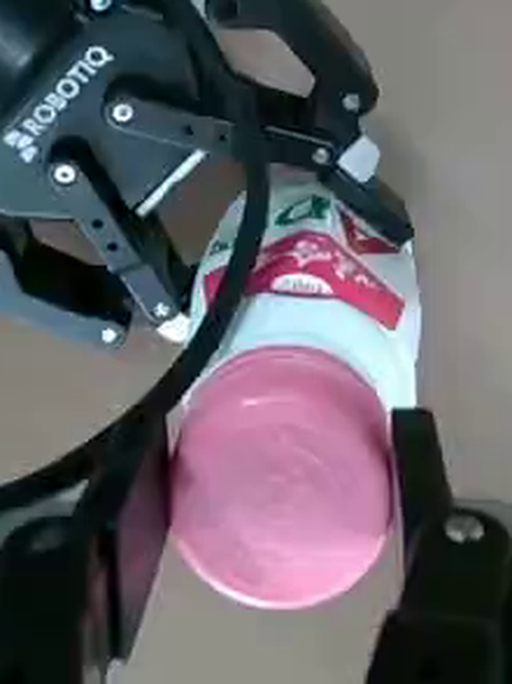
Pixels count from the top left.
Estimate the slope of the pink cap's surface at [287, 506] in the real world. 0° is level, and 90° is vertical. 8°
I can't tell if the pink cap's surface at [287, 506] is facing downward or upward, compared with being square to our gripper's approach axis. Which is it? upward
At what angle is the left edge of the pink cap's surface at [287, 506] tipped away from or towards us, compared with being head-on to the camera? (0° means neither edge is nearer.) 3° away from us
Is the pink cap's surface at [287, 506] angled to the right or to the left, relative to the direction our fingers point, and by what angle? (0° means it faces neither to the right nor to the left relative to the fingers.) 0°
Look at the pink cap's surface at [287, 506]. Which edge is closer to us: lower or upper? the upper edge
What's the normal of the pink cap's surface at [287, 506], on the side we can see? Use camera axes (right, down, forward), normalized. [-0.08, 0.12, -0.99]
